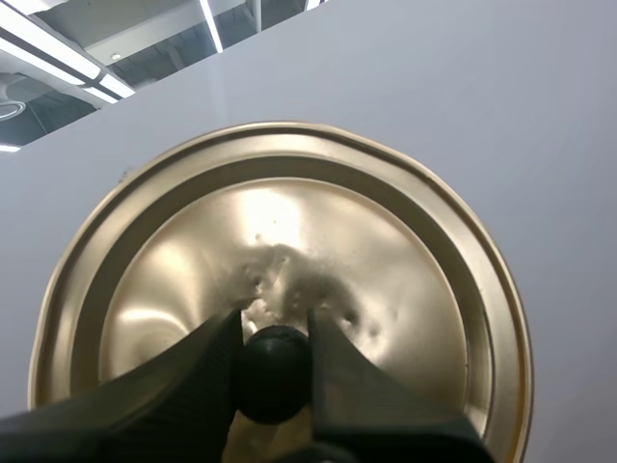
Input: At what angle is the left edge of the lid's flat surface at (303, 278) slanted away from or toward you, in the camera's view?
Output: away by 3 deg
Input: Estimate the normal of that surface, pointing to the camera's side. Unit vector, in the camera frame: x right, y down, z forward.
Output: [-0.04, -0.10, -0.99]
